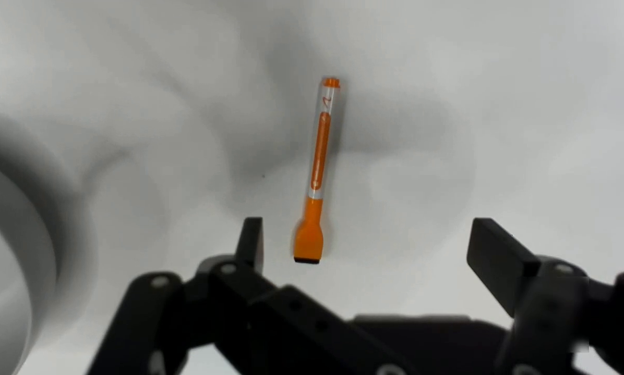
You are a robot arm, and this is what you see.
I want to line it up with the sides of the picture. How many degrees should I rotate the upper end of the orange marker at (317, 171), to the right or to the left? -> turn it 7° left
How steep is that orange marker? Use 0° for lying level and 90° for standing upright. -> 2°
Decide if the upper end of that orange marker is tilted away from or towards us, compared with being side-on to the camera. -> towards
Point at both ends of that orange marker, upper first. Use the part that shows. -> (329, 77) and (306, 263)
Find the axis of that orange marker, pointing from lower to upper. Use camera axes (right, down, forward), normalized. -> x=0.12, y=-0.96, z=-0.25
